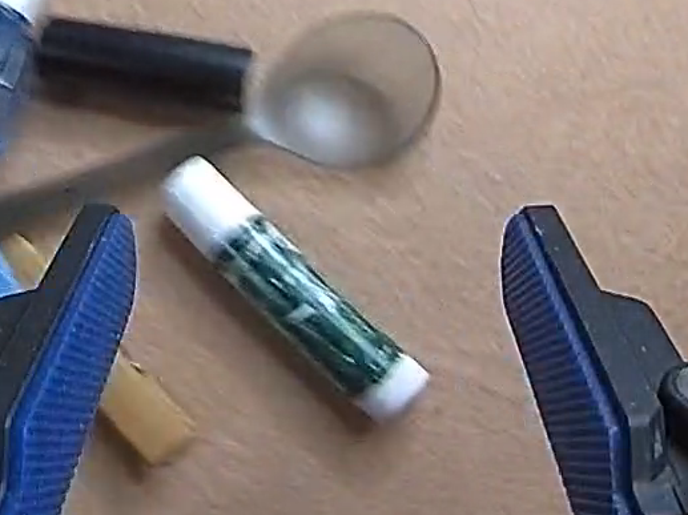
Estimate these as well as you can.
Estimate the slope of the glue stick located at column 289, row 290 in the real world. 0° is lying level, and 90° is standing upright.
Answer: 0 deg
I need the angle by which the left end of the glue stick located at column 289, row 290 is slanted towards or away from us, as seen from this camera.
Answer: Away from us by 5 deg
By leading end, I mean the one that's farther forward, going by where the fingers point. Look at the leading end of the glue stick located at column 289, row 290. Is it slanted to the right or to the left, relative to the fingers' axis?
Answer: To the left
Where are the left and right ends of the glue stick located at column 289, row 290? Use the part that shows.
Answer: column 173, row 171 and column 408, row 405
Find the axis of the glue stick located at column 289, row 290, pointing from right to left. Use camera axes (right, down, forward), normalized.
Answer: x=-0.71, y=-0.70, z=0.07
